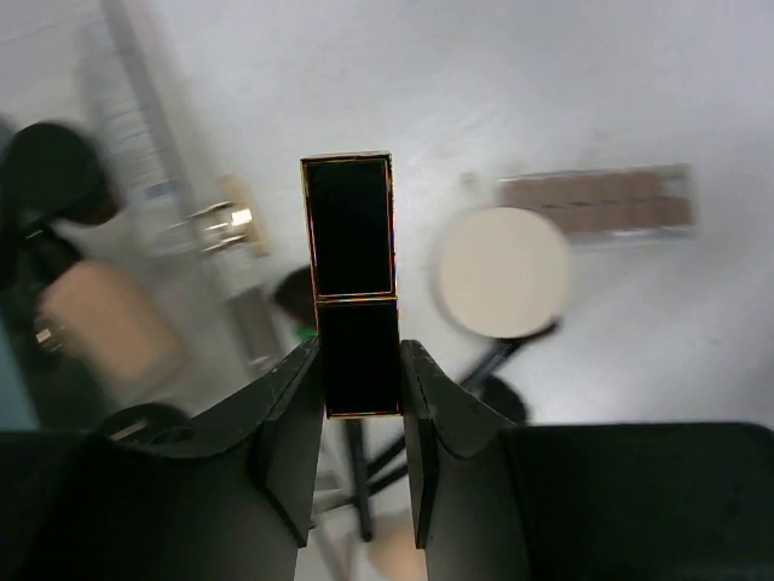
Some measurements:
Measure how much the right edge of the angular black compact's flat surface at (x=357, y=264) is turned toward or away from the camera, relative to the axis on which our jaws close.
2° toward
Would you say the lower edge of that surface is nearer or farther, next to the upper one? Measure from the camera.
farther
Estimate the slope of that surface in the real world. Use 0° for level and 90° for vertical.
19°
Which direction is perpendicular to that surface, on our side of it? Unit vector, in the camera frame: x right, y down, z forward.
(-0.04, 0.27, -0.96)
